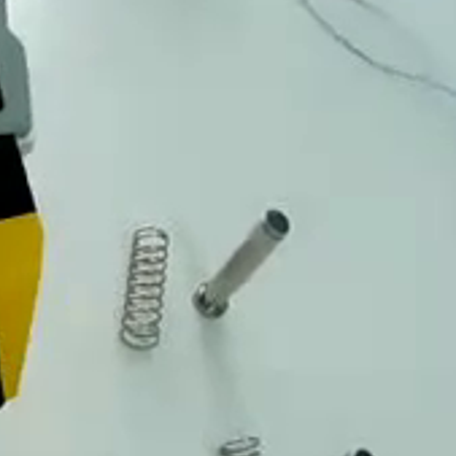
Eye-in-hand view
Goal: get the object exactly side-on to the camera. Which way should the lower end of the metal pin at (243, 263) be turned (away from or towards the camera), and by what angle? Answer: Turn it 44° towards the camera
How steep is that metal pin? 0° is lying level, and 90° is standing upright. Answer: 89°
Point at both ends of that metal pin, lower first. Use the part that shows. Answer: (200, 311) and (284, 213)
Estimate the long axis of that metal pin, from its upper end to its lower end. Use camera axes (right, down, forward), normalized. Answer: (-0.46, 0.59, 0.67)
